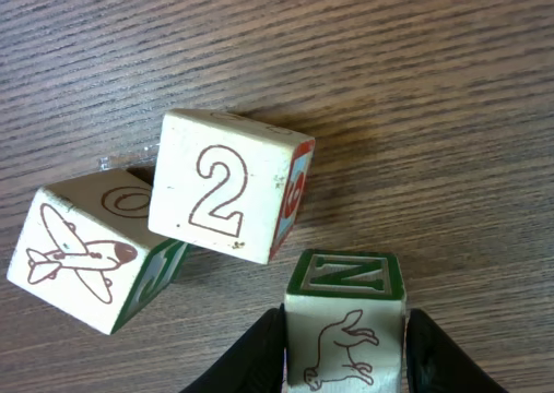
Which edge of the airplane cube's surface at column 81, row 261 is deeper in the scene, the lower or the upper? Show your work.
Normal (right, down, forward): [-0.26, 0.24, -0.93]
Result: The lower edge
